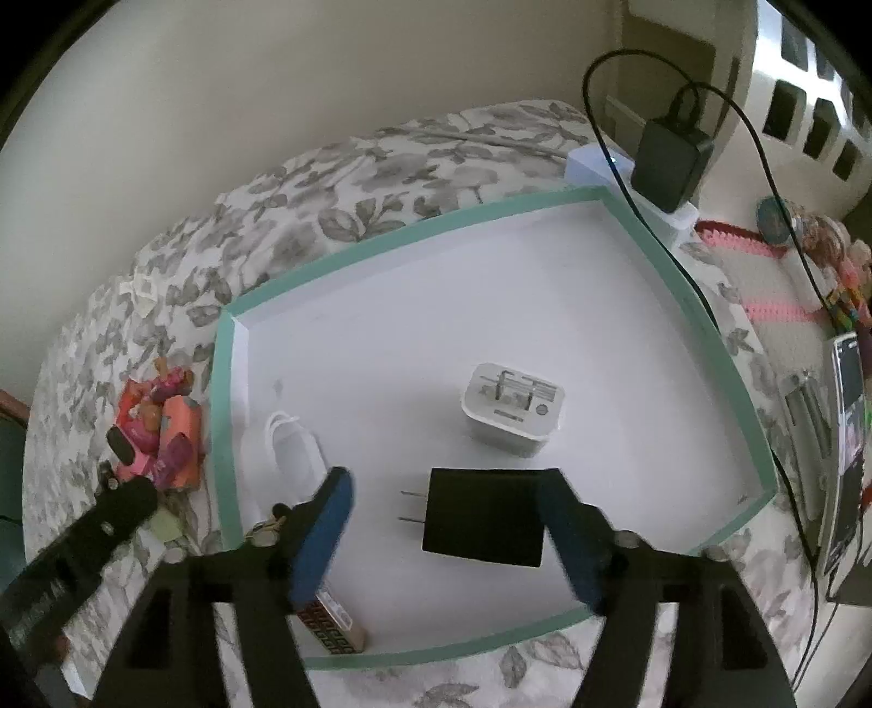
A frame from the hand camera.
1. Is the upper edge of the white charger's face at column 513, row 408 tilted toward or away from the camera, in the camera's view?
away
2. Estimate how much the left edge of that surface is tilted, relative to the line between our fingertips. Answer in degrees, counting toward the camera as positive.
-9
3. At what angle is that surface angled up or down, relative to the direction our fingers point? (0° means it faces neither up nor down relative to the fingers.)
36° up
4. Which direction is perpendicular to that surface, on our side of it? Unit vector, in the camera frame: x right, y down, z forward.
[-0.17, -0.43, -0.88]
